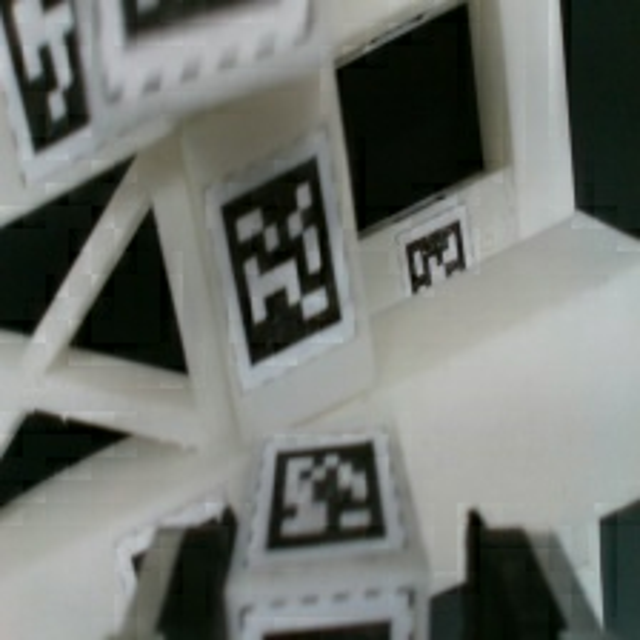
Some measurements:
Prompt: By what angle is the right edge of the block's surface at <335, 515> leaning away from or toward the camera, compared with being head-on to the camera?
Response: toward by 4°

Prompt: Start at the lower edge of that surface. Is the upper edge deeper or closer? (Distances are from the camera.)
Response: deeper

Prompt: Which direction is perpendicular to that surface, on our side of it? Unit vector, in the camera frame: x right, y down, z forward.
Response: x=-0.05, y=-0.97, z=-0.25

